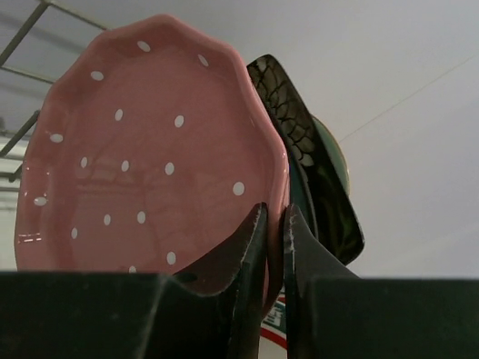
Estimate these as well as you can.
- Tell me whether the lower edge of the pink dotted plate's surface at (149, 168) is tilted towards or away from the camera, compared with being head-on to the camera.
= Towards the camera
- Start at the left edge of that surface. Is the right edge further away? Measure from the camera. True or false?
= False
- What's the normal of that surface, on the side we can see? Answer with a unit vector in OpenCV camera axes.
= (-0.49, -0.10, -0.86)
